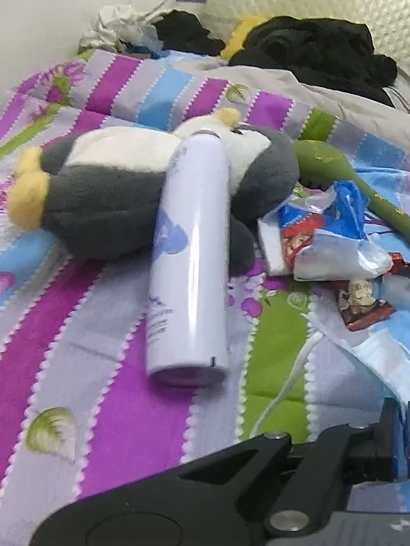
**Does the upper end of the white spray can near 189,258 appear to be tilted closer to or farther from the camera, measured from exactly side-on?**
Farther

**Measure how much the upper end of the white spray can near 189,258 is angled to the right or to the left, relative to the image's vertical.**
5° right

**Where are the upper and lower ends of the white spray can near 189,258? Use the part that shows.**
209,133 and 186,386

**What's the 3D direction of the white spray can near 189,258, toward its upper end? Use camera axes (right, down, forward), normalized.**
[0.04, -0.86, 0.51]

